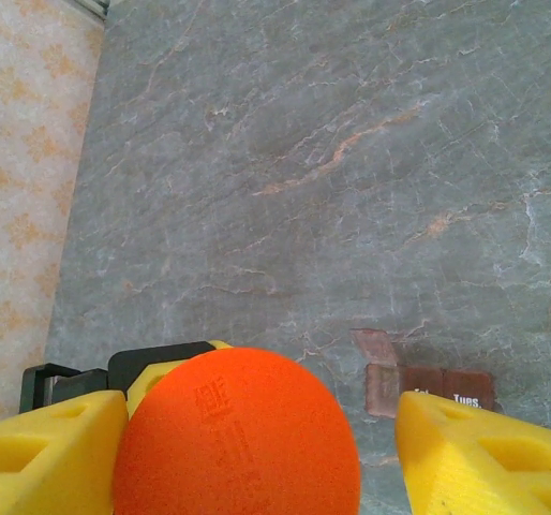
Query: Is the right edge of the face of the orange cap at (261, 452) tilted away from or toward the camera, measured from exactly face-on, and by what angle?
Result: 1° away
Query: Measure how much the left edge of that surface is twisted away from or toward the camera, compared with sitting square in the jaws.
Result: 1° toward
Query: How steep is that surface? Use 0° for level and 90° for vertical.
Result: 38°
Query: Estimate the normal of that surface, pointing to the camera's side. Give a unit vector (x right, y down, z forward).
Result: x=0.04, y=-0.38, z=-0.93
